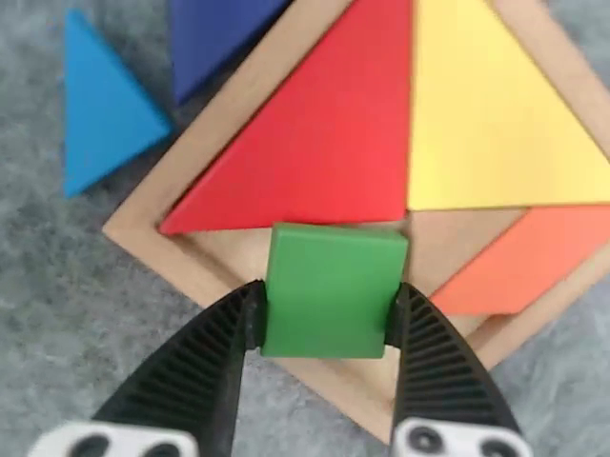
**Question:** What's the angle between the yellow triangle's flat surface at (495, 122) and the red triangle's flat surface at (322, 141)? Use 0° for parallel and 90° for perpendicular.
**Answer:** 0 degrees

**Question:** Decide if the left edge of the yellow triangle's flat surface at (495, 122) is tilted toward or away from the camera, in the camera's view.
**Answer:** Toward

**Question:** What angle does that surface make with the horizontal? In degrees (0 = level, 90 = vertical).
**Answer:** 1 degree

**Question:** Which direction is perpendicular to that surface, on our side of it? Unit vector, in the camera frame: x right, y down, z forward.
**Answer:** [0.08, 0.30, -0.95]

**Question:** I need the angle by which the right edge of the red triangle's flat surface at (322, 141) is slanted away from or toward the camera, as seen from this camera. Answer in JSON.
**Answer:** {"direction": "away", "degrees": 7}

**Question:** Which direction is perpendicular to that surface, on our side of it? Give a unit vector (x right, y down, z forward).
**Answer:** [0.08, 0.31, -0.95]

